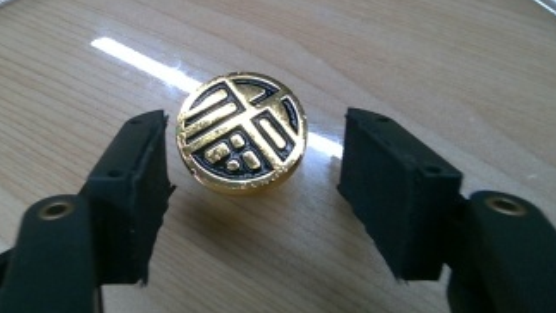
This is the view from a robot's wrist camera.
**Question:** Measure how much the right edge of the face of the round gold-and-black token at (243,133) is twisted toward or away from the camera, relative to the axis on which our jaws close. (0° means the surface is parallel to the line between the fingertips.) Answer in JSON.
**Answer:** {"direction": "toward", "degrees": 9}

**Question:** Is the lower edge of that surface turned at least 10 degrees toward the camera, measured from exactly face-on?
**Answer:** yes

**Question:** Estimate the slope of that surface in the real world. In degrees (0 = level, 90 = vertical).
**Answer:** 3 degrees

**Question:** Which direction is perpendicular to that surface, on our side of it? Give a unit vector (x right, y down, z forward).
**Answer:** x=-0.02, y=-0.35, z=-0.94

